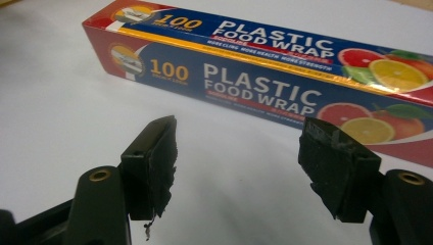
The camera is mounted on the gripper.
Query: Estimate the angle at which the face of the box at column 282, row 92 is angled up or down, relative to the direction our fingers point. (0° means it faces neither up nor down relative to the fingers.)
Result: 34 degrees down
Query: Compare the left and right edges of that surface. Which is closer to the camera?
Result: Right
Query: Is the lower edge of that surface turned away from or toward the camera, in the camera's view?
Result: Away
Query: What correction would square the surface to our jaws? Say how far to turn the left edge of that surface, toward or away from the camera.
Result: Turn it 22 degrees toward the camera
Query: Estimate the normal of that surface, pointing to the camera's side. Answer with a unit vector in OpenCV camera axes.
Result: [-0.37, 0.73, -0.58]
